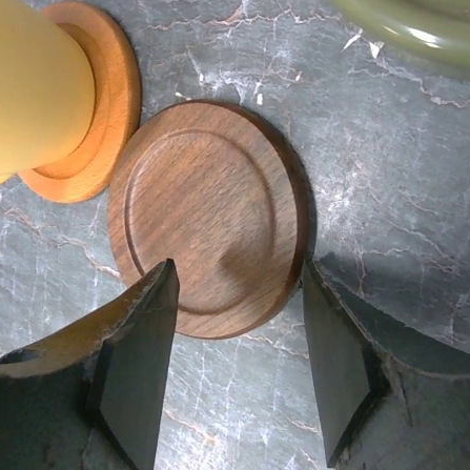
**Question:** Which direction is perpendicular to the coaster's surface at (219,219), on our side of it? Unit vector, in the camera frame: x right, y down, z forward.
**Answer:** (-0.51, 0.07, -0.86)

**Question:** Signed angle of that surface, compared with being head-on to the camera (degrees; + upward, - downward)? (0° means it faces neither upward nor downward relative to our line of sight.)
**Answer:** -3

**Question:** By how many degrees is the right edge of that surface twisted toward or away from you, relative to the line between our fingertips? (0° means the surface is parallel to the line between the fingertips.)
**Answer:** 29° toward me

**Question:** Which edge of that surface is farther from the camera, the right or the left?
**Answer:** the left edge

